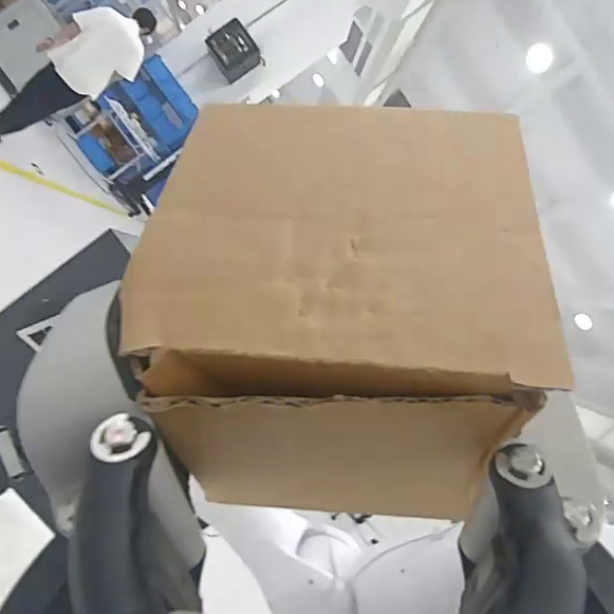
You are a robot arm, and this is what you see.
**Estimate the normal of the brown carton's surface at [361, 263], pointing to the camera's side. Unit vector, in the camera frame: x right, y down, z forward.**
x=-0.04, y=-0.59, z=-0.81

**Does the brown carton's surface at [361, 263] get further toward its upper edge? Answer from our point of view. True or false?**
True.

